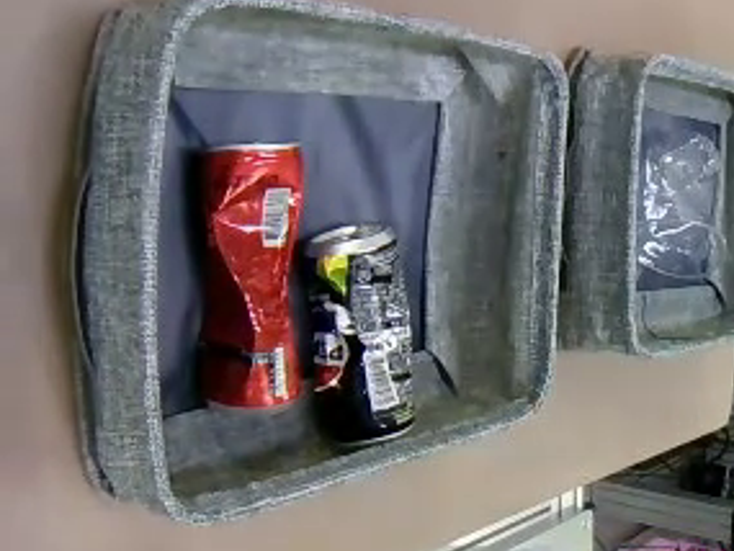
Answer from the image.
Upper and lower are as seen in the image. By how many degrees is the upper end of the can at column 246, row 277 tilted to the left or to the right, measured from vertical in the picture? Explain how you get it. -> Ends: upper column 253, row 146; lower column 246, row 408
Result: right by 1 degree
